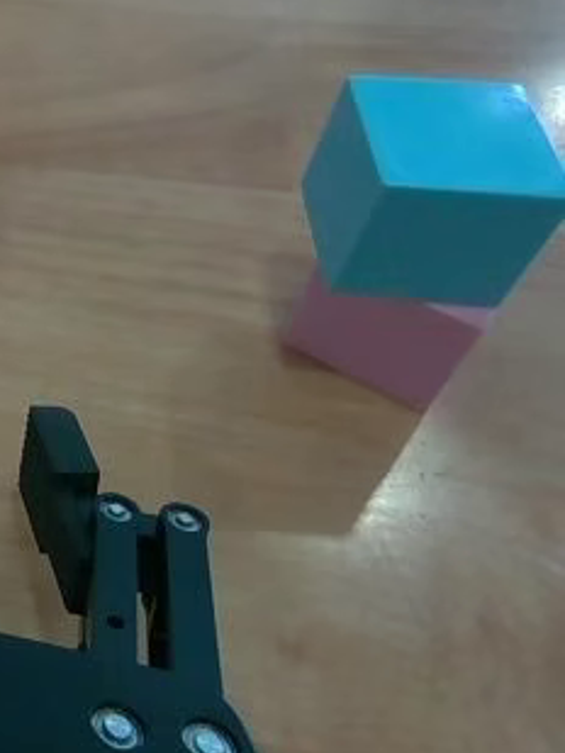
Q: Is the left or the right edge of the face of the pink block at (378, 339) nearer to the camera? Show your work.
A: Normal (right, down, forward): x=-0.39, y=0.70, z=-0.61
Result: right
